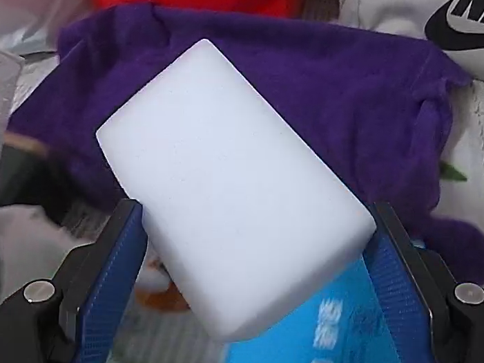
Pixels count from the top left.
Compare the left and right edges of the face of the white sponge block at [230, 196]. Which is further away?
The left edge.
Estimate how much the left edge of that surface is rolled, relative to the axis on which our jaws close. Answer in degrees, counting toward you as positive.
-17
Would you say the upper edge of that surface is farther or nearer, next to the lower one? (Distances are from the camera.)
Farther.
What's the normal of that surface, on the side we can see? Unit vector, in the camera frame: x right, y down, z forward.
x=-0.32, y=-0.33, z=-0.89
